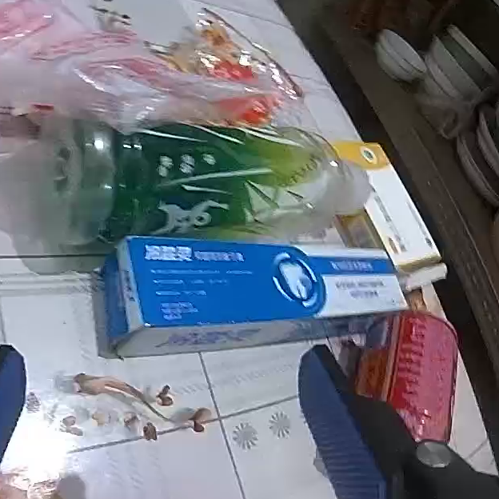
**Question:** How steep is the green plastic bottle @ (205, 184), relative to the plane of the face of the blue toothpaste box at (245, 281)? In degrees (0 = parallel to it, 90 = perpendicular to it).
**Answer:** 0°

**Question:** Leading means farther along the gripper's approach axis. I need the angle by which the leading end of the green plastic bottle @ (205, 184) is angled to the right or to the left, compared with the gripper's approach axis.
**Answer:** to the right by 60°

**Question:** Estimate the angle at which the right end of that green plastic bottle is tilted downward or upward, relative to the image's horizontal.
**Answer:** 0°

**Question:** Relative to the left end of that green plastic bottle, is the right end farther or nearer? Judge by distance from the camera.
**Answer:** farther

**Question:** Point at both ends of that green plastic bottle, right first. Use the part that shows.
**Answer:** (368, 187) and (41, 185)

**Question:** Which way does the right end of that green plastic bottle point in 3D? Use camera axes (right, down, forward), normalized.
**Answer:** x=0.74, y=-0.07, z=0.67

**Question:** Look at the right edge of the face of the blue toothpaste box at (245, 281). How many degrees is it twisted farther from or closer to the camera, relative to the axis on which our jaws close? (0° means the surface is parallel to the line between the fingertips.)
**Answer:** farther from the camera by 24°

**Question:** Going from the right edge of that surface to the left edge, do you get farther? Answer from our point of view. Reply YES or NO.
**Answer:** NO

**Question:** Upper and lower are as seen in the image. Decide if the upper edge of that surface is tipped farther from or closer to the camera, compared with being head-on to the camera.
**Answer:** farther from the camera

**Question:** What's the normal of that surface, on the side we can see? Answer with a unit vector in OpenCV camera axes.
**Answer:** x=0.56, y=-0.47, z=-0.68

